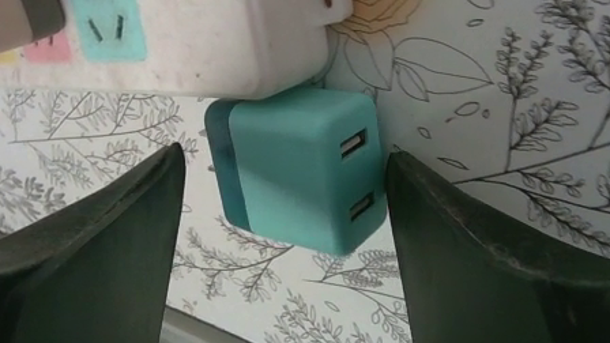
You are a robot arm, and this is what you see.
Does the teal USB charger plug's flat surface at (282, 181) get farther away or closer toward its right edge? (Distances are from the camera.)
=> Closer.
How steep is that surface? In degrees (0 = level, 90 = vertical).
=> 1°.
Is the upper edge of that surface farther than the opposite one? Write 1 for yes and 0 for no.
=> 0
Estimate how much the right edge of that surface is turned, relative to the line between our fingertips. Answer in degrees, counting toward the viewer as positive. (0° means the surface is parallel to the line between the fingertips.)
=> 36
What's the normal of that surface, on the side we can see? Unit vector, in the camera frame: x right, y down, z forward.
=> x=-0.57, y=0.41, z=-0.72
